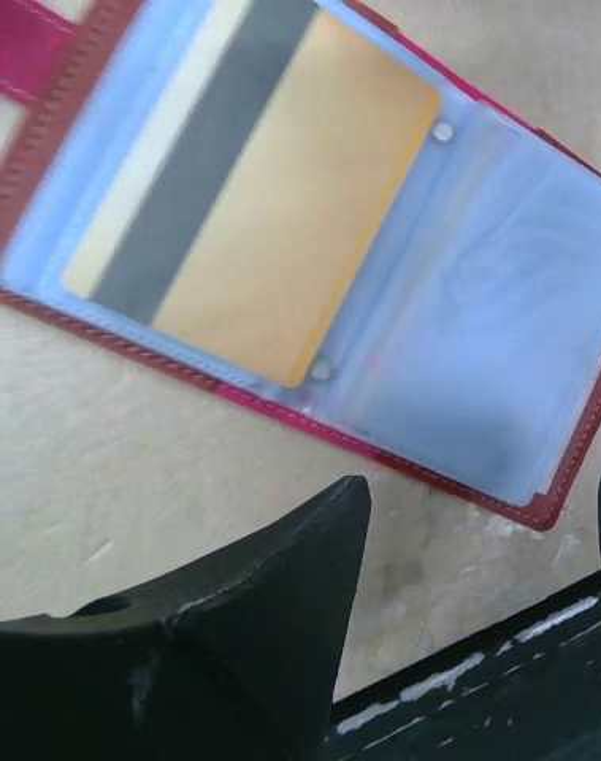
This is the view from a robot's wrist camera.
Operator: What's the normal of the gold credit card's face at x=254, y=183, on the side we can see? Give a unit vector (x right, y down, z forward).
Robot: x=0.08, y=0.08, z=-0.99
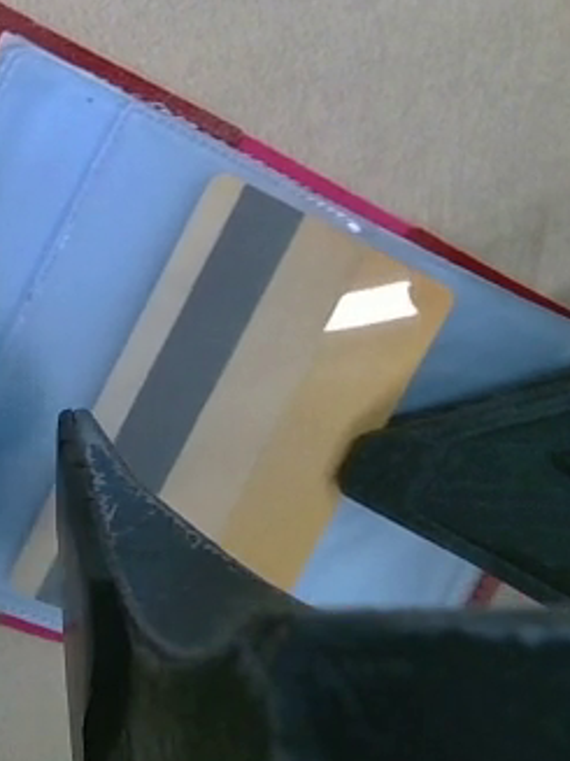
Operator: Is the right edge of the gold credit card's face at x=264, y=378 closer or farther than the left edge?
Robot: Farther
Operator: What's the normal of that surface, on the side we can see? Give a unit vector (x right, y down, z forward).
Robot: x=0.46, y=0.28, z=-0.84
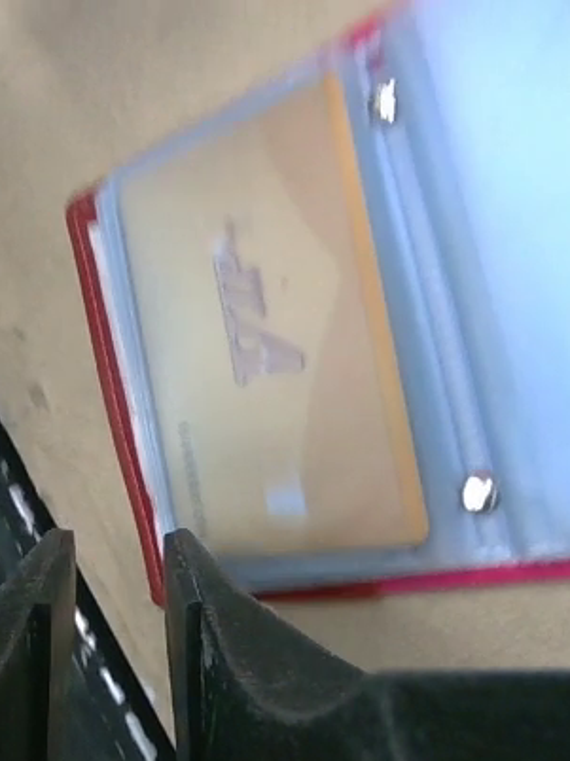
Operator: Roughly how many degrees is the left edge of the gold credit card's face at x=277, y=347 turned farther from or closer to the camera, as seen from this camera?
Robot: 32 degrees farther
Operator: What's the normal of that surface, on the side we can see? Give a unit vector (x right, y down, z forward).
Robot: x=-0.52, y=0.00, z=-0.85
